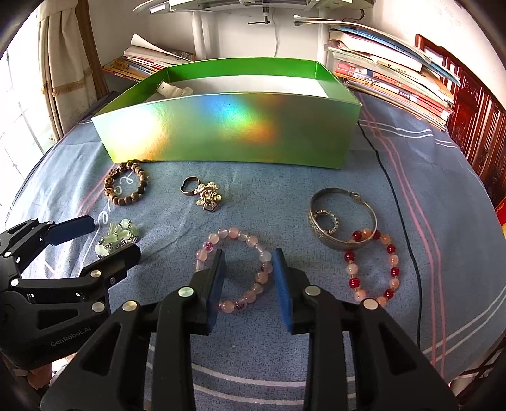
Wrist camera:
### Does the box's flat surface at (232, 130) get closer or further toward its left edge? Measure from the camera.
Further

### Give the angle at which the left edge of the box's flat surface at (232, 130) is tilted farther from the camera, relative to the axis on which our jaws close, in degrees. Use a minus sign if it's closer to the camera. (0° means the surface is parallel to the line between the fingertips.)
6

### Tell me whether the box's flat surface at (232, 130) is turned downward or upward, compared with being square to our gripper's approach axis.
Down

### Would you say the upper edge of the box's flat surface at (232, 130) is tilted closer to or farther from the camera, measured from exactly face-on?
Closer

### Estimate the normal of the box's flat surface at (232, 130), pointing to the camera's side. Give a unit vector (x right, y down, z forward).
[-0.10, 0.79, -0.60]

